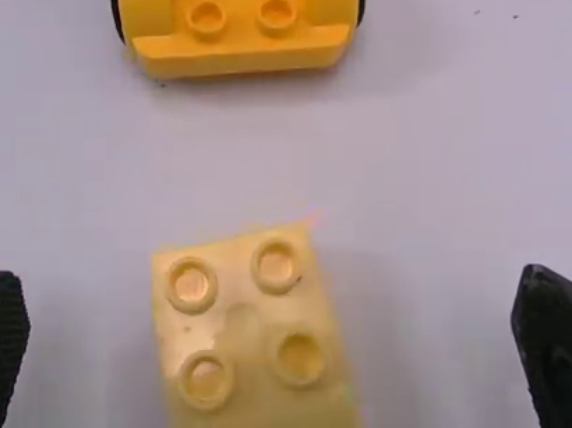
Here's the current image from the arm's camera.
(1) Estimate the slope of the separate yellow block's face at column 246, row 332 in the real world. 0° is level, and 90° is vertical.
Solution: 4°
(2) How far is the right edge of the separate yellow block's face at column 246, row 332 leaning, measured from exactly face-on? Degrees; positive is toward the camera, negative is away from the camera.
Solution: -3
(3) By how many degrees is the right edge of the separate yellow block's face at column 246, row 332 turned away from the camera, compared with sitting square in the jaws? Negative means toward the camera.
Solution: 5
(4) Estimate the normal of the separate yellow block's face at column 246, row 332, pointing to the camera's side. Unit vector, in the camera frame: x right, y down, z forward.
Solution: (0.11, -0.22, -0.97)
